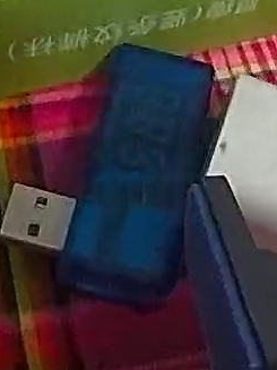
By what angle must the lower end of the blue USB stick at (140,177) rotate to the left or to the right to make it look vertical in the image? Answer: Turn it right by 14°.
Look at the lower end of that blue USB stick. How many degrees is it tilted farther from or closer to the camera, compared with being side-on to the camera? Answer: Closer by 25°.
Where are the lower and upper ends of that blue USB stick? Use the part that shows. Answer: (109,300) and (168,53)
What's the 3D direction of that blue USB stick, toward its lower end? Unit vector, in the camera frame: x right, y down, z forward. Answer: [-0.21, 0.89, -0.41]
